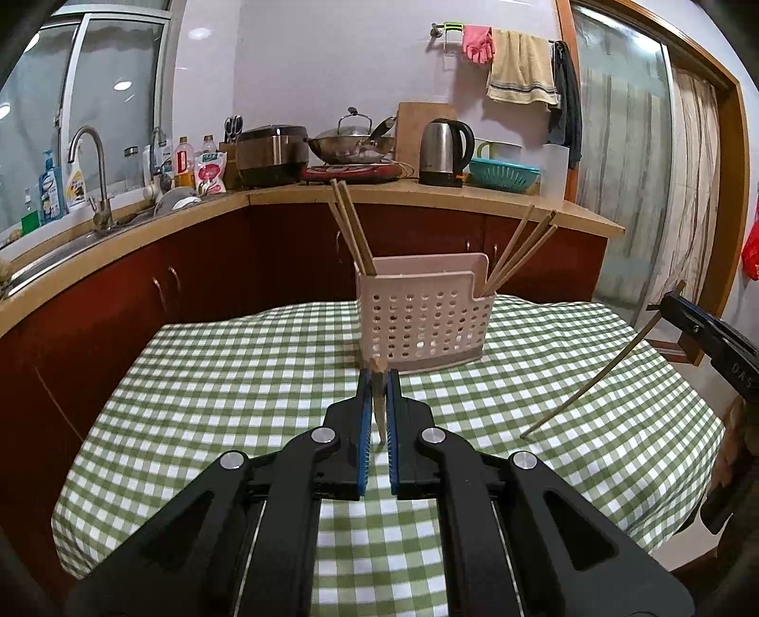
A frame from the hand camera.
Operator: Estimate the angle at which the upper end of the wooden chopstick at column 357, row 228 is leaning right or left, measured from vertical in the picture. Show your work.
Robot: Ends: upper column 341, row 180; lower column 373, row 276
Result: 18° left
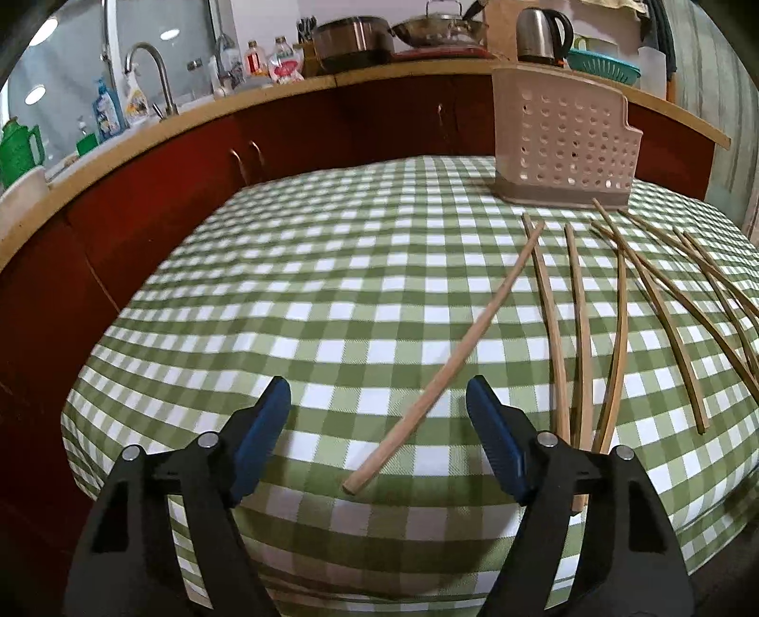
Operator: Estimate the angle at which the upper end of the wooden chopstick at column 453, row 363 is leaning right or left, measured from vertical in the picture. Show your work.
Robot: Ends: upper column 543, row 222; lower column 347, row 492
Result: 36° right
